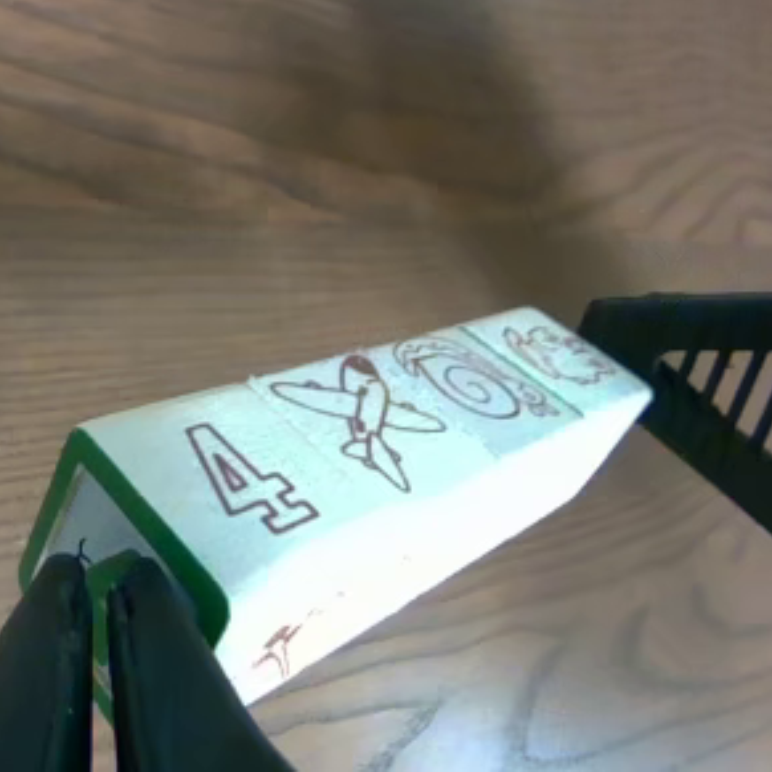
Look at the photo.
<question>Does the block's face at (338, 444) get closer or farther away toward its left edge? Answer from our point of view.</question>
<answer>closer</answer>
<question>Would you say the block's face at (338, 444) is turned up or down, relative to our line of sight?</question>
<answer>up</answer>
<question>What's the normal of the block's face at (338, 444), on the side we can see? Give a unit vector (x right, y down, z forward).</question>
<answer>x=0.46, y=-0.74, z=-0.50</answer>
